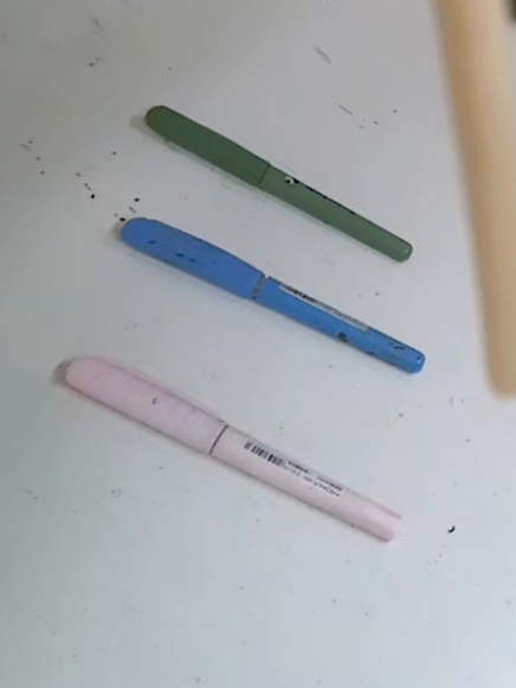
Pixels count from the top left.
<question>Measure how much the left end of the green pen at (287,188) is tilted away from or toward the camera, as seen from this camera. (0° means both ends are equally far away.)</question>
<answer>8° away</answer>
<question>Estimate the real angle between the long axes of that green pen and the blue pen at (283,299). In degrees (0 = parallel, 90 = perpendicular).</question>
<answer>1°</answer>
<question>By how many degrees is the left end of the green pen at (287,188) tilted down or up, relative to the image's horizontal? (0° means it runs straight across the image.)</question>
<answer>29° up</answer>
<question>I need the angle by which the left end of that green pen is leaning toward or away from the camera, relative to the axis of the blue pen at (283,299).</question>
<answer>0°</answer>
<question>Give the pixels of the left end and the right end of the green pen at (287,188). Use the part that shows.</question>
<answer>(147,112) and (409,255)</answer>
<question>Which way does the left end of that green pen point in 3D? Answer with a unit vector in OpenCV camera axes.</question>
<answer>[-0.88, -0.46, 0.08]</answer>
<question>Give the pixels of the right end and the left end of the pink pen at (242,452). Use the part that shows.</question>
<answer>(397,532) and (67,361)</answer>
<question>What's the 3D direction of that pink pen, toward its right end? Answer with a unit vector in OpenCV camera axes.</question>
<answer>[0.85, 0.50, -0.17]</answer>
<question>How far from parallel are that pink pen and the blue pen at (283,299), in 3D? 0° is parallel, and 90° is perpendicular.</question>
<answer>7°</answer>
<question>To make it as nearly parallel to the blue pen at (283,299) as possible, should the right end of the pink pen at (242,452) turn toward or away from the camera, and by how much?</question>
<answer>turn it 6° away from the camera</answer>
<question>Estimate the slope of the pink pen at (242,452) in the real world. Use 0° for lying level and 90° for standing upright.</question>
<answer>1°</answer>
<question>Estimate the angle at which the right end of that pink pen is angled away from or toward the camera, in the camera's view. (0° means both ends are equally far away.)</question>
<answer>8° toward</answer>
